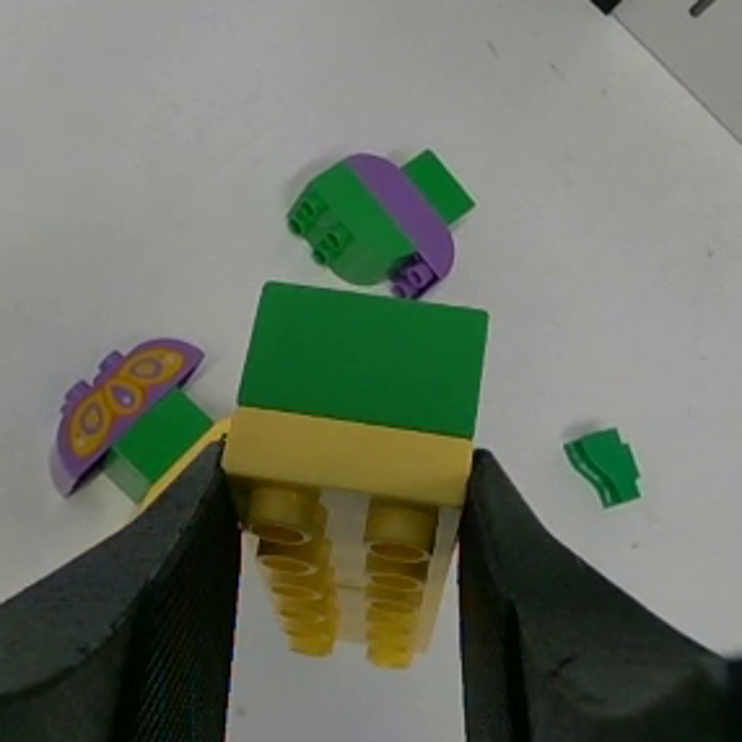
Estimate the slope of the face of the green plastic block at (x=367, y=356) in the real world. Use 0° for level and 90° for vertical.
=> 22°
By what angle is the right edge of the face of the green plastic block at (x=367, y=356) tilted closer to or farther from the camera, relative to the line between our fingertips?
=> 1° farther from the camera
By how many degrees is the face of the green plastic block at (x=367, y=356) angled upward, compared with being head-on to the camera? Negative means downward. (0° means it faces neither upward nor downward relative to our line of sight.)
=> 28
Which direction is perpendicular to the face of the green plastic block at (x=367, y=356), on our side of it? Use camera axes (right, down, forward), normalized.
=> (0.00, -0.45, -0.89)
